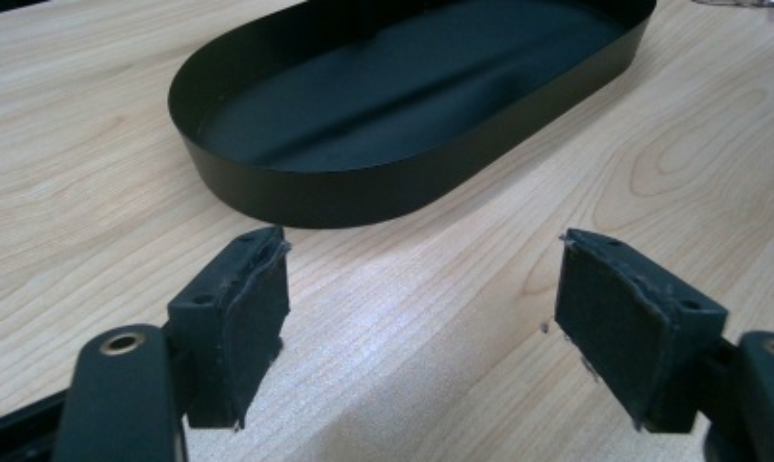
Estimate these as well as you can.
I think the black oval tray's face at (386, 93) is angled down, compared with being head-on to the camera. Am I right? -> Nope
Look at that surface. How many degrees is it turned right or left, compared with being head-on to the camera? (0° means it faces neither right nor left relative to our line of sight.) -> 3 degrees left
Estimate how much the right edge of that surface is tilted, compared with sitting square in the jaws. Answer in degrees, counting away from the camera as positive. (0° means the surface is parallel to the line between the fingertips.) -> -2
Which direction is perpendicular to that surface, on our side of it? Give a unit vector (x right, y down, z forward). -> x=-0.02, y=-0.65, z=-0.76
